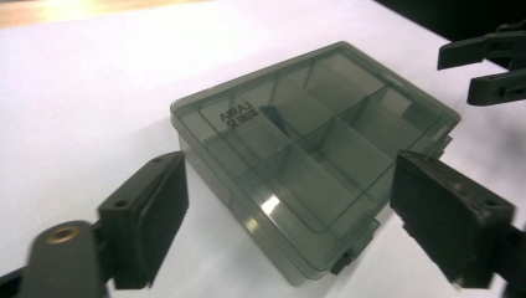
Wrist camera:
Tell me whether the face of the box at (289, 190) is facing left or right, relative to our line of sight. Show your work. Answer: Normal (right, down, forward): x=0.21, y=-0.65, z=-0.73
Result: right
